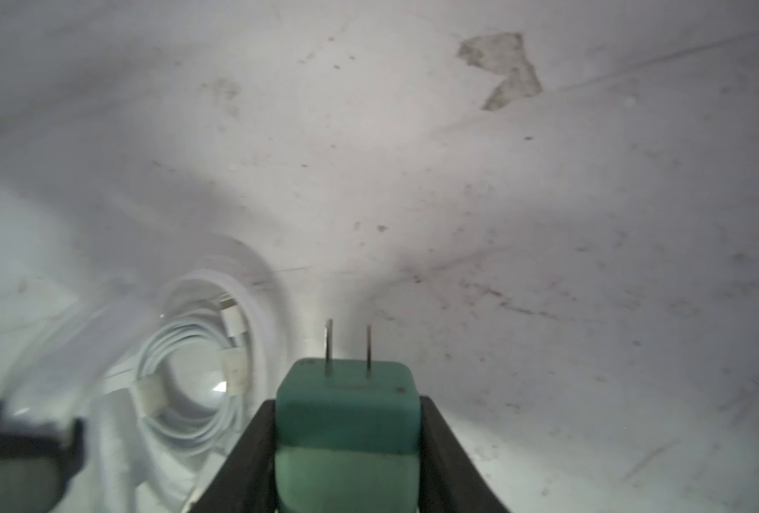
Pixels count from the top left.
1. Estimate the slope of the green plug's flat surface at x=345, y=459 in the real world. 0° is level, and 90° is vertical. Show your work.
Normal (right, down, forward): (0.04, 0.02, -1.00)
Up: (-0.12, 0.01, -0.99)
Result: 9 degrees
